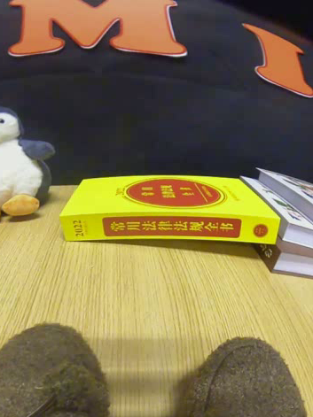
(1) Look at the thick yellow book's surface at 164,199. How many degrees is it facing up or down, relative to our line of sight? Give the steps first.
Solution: Normal (right, down, forward): [-0.02, -0.92, -0.40]
Result: Up by 68 deg.
